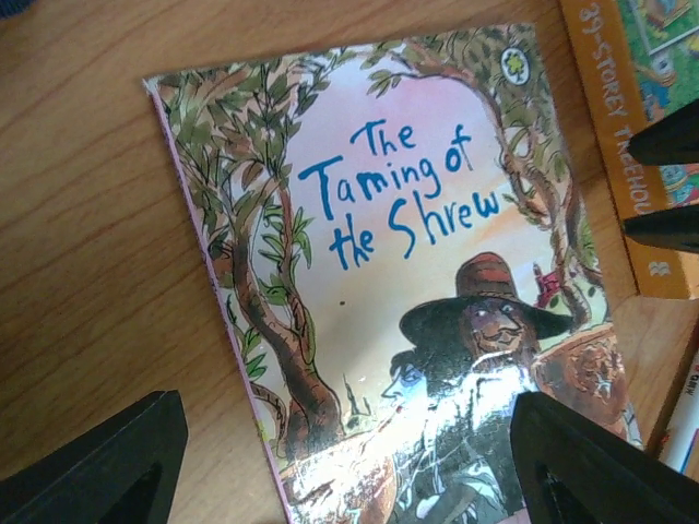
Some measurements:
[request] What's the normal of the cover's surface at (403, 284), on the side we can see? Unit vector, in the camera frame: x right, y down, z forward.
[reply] x=0.29, y=-0.01, z=-0.96
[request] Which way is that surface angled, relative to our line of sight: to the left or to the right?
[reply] Right.
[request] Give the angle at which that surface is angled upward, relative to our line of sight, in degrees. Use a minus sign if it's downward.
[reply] -3
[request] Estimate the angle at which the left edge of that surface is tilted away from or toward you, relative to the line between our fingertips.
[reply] Toward by 17°.
